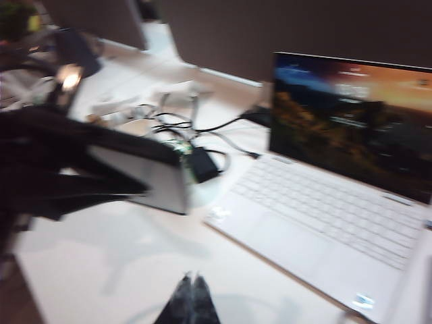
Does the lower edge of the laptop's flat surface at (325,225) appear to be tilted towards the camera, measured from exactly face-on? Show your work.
Normal (right, down, forward): x=-0.22, y=-0.75, z=-0.63
Result: yes
